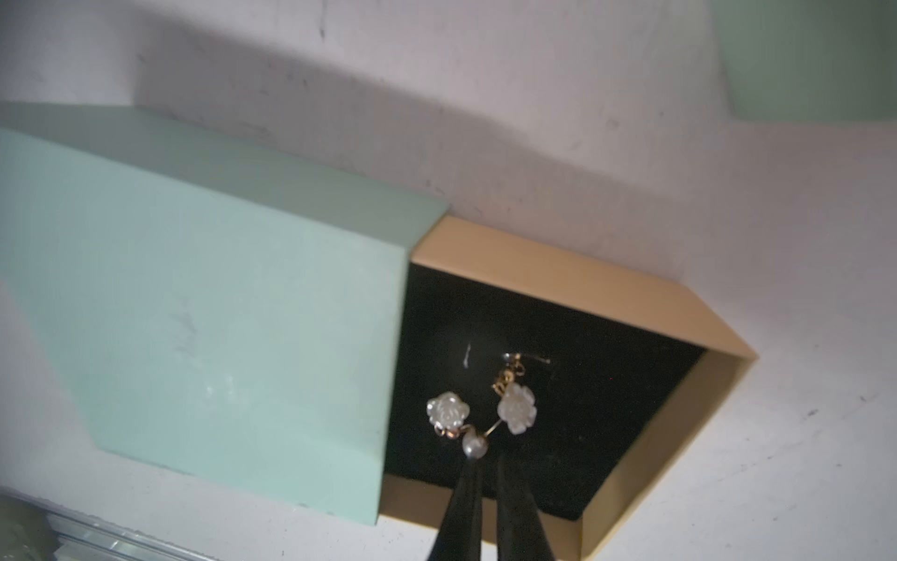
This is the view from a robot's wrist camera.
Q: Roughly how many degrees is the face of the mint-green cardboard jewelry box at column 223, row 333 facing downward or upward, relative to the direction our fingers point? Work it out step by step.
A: Normal (right, down, forward): x=-0.14, y=0.43, z=-0.89
Fingers: x=0.03, y=-0.43, z=0.90
Result: 0°
